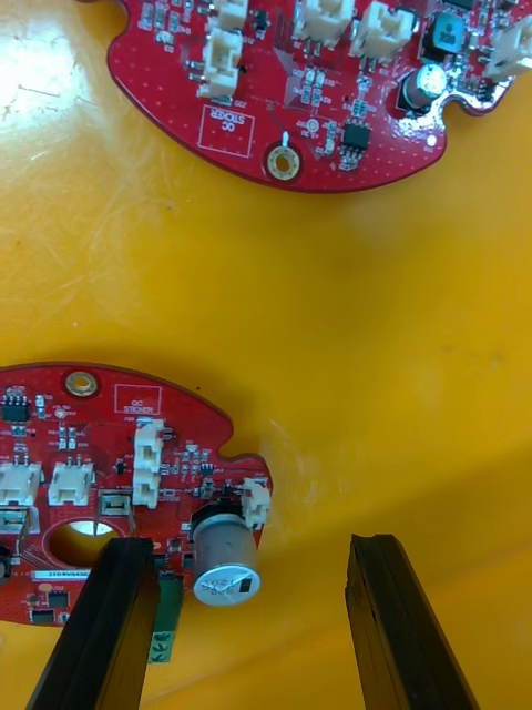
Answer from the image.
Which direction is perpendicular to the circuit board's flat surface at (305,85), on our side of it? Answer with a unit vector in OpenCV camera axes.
[0.23, 0.23, -0.95]
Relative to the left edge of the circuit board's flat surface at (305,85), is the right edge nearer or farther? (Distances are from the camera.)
Farther.
